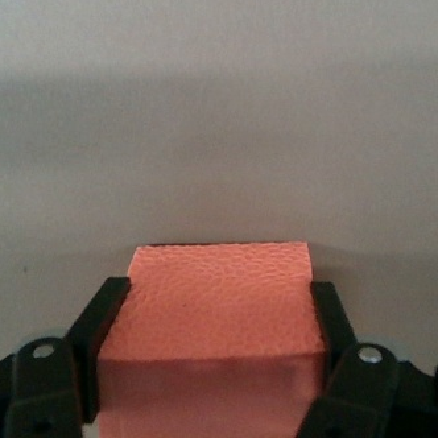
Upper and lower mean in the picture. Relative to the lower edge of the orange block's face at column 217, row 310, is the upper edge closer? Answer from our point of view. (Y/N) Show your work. Normal (right, down, forward): x=-0.04, y=-0.89, z=-0.46
Result: N
